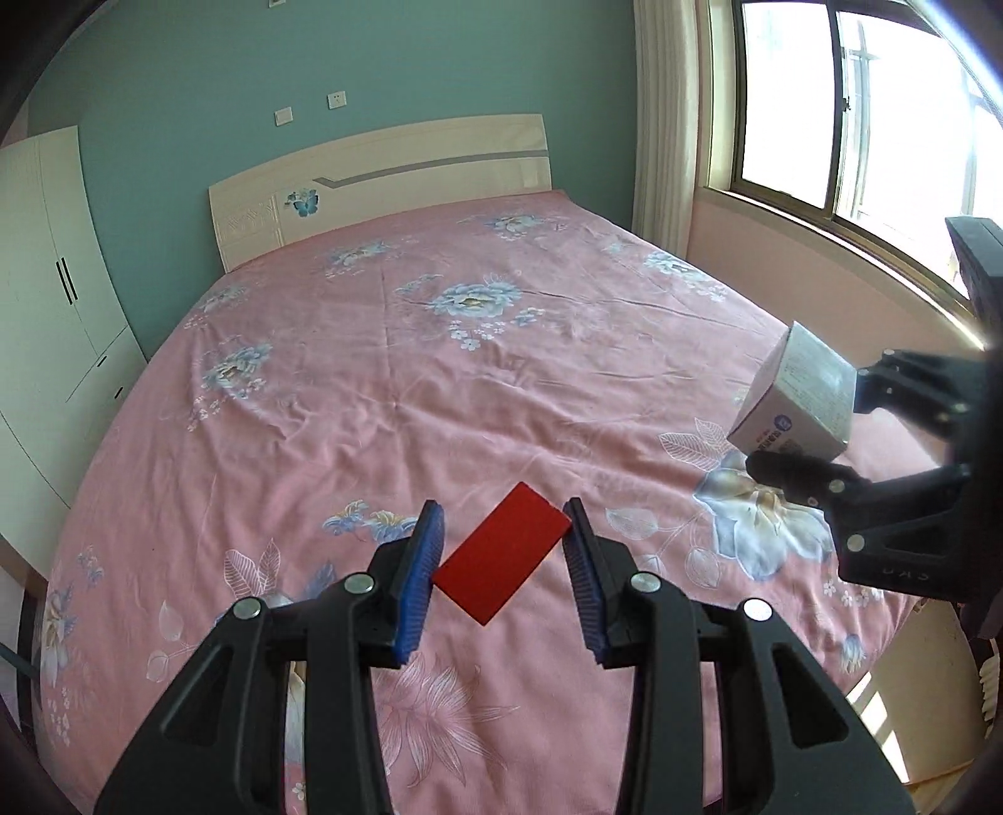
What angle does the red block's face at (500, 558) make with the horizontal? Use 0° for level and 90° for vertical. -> 20°.
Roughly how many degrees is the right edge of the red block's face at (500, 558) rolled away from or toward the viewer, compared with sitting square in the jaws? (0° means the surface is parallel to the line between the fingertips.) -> Away from the viewer by 2°.
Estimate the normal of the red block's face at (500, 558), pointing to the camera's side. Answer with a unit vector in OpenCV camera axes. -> [0.04, -0.49, -0.87]
